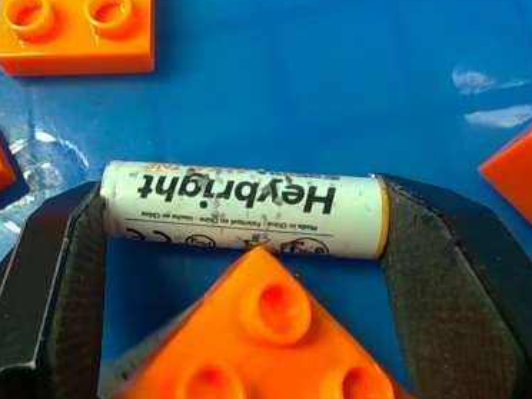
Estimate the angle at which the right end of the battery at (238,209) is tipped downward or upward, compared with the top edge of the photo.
7 degrees downward
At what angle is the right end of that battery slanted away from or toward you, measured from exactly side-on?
4 degrees away from me
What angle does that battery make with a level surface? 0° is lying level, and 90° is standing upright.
1 degree
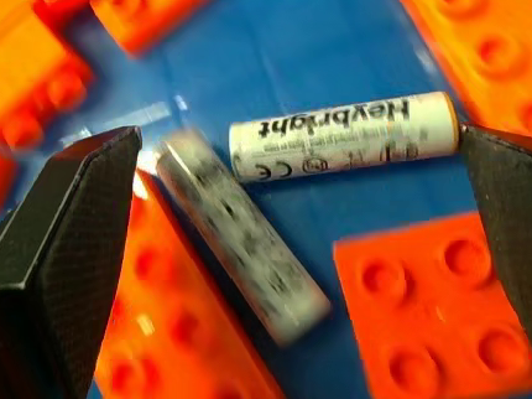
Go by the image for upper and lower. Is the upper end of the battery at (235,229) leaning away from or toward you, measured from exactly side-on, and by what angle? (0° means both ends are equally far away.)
12 degrees away from me
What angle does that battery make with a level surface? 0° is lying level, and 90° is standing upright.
2 degrees
